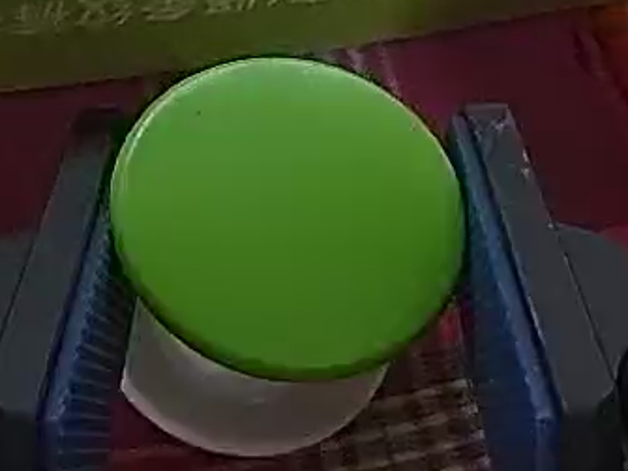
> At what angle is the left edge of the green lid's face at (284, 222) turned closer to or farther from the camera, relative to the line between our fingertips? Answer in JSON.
{"direction": "closer", "degrees": 9}
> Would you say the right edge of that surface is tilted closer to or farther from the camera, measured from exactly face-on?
Farther.
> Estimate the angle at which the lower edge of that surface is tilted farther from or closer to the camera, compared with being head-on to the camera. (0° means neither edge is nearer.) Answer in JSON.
{"direction": "closer", "degrees": 25}
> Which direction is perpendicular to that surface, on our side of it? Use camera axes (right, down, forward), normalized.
(0.18, -0.40, -0.90)
